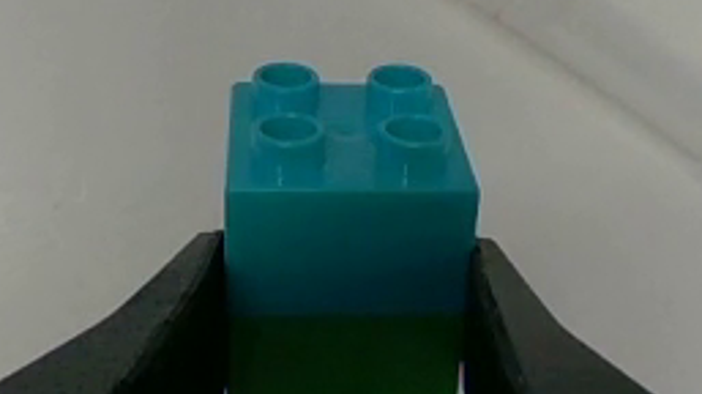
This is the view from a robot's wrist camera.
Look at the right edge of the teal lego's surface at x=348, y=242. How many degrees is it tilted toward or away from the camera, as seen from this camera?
4° away
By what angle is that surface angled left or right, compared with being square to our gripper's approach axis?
6° right
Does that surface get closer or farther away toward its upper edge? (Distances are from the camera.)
closer
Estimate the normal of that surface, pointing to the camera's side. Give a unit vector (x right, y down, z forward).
[0.06, 0.49, -0.87]
